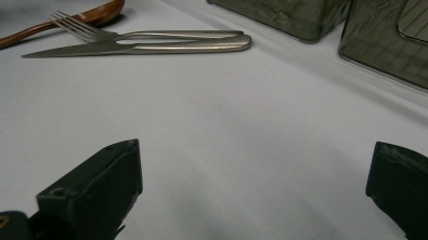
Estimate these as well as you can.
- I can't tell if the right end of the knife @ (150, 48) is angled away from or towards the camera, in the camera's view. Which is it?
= Towards
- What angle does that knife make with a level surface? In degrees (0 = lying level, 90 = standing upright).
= 1 degree
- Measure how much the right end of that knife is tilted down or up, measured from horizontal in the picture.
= Up by 2 degrees
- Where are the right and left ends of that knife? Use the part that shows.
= (250, 44) and (22, 52)
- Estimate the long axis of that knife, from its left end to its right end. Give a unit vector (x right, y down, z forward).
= [0.97, 0.02, -0.24]
